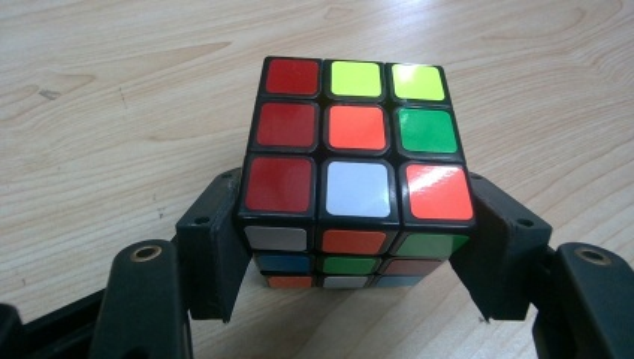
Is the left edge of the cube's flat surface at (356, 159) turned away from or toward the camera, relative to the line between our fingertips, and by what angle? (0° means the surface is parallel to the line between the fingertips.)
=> 2 deg toward the camera
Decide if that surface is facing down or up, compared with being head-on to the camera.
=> up
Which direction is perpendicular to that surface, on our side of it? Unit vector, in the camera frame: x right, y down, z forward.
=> [0.04, -0.45, -0.89]
